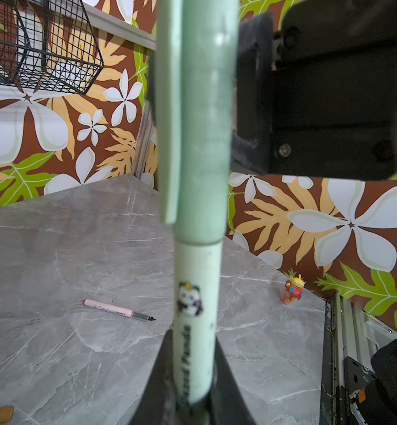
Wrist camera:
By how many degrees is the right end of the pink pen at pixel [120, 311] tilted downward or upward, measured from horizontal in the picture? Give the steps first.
Ends: right [155, 320]; left [84, 301]
Result: Down by 15 deg
